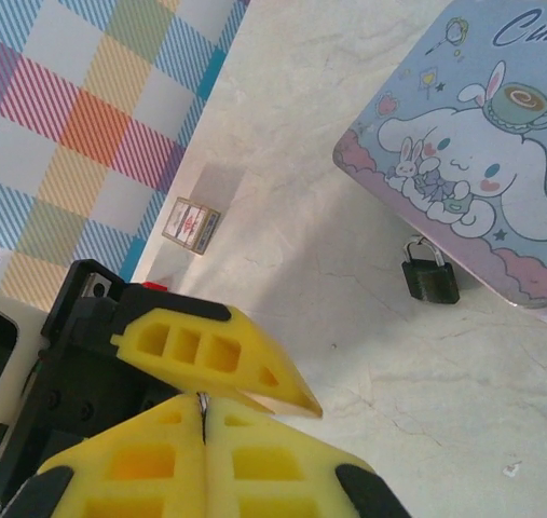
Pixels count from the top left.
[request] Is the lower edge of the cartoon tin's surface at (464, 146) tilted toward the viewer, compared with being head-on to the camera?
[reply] yep
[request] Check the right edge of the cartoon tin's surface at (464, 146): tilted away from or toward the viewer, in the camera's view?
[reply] toward the viewer
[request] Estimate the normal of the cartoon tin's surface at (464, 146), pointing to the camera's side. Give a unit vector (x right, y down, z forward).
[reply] x=-0.67, y=-0.29, z=-0.68
